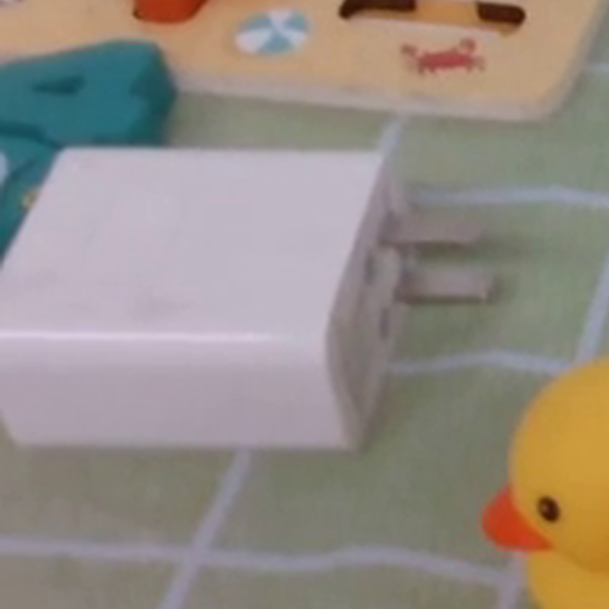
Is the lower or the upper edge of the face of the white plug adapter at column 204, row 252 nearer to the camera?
lower

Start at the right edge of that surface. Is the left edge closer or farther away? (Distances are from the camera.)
farther away

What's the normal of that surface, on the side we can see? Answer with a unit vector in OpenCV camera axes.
[-0.18, -0.66, -0.73]

